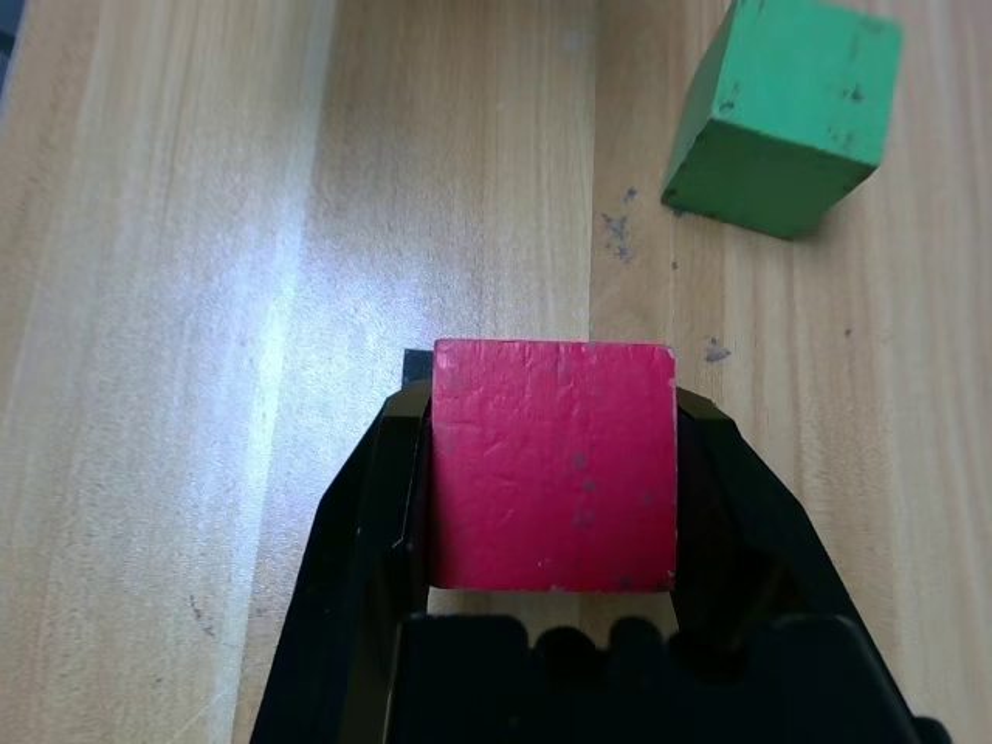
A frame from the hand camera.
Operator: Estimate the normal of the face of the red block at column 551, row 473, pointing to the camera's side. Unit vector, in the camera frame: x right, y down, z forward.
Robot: [0.01, -0.14, -0.99]
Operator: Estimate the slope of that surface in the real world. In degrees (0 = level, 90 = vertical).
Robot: 5 degrees
